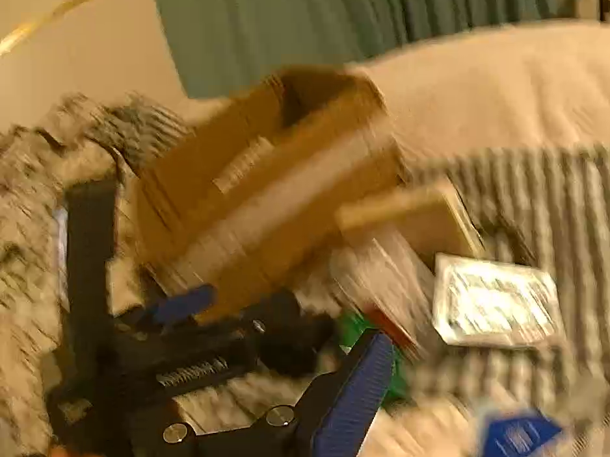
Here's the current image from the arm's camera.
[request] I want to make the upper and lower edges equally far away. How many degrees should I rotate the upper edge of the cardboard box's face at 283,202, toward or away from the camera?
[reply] Turn it 16 deg away from the camera
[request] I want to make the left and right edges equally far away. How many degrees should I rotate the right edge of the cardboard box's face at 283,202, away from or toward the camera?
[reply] Turn it 25 deg toward the camera
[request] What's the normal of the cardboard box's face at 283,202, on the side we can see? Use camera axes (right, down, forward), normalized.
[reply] [0.46, 0.30, -0.83]
